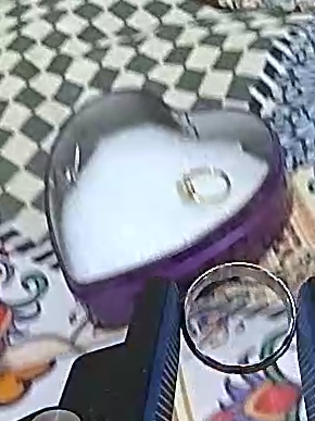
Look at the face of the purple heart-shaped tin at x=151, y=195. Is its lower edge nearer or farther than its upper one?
nearer
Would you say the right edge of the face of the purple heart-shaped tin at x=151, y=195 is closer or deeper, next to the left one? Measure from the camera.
closer
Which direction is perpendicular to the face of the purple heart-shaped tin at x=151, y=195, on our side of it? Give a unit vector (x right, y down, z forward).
[-0.30, -0.64, -0.71]
